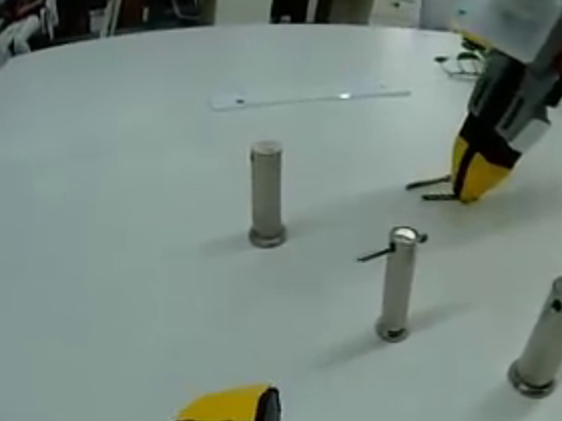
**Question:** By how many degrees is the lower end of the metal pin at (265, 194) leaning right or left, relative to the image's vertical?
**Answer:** 0 degrees

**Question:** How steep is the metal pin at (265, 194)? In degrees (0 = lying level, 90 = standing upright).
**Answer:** 89 degrees

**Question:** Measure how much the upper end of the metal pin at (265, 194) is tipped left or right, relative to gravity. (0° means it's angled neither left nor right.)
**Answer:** 1 degree right

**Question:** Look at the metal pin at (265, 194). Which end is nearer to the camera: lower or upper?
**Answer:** Upper

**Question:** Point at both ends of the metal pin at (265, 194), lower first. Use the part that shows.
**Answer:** (267, 247) and (266, 141)

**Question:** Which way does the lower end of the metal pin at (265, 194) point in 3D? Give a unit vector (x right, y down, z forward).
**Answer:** (0.00, 0.84, 0.54)

